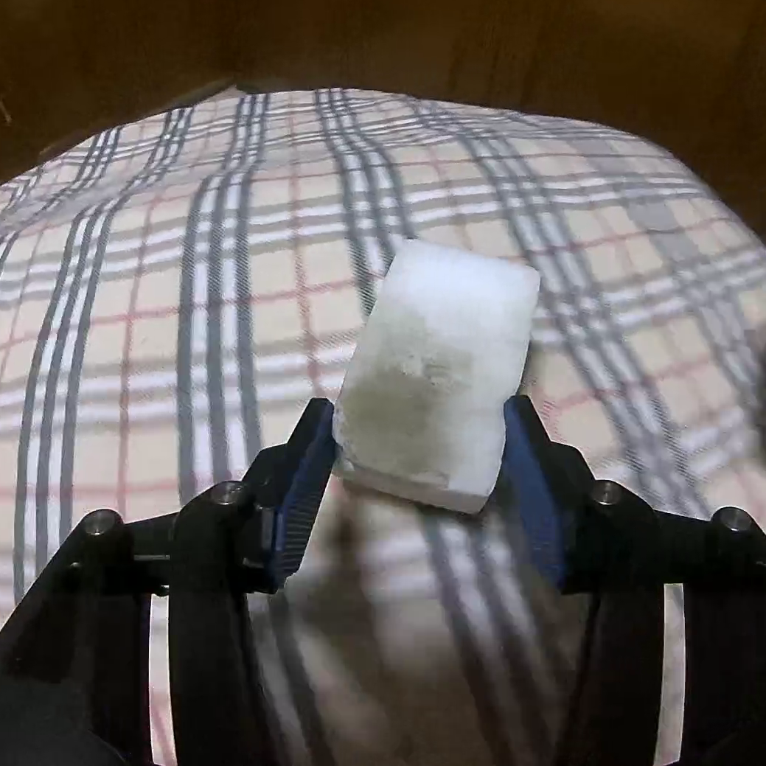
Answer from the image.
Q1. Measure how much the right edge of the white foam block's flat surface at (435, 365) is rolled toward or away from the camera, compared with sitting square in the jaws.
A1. 2 degrees away from the camera

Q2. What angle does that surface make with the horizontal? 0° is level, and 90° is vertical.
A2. 3 degrees

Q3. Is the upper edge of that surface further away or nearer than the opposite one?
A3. further away

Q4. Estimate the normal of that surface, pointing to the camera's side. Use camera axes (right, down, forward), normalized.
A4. x=-0.02, y=-0.41, z=-0.91

